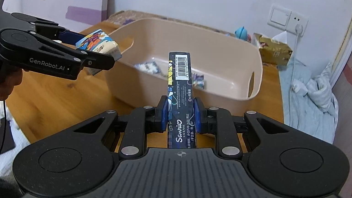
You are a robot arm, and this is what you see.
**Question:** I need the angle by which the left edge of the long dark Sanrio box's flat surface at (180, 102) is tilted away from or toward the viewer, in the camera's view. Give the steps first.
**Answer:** Normal (right, down, forward): (0.04, -0.48, -0.88)
Result: Toward by 4 degrees.

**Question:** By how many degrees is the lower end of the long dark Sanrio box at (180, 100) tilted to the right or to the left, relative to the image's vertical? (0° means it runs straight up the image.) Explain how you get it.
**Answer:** Ends: lower (182, 148); upper (179, 51)
Result: Right by 2 degrees.

